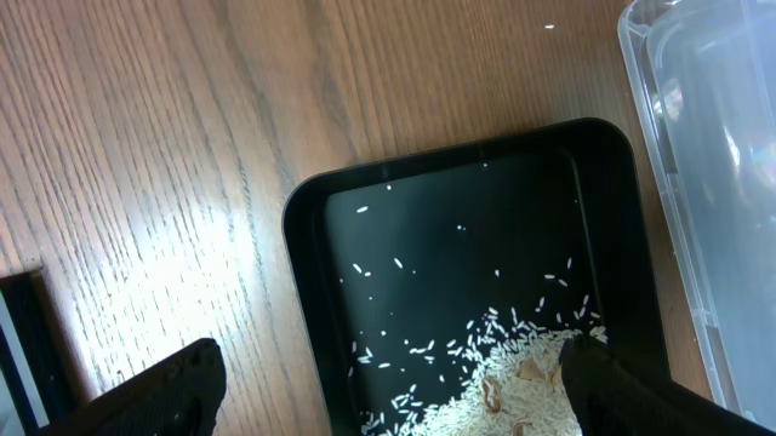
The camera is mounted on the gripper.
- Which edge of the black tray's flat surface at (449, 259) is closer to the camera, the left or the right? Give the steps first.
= Normal (right, down, forward): [0.08, 0.05, -1.00]
Result: Left.
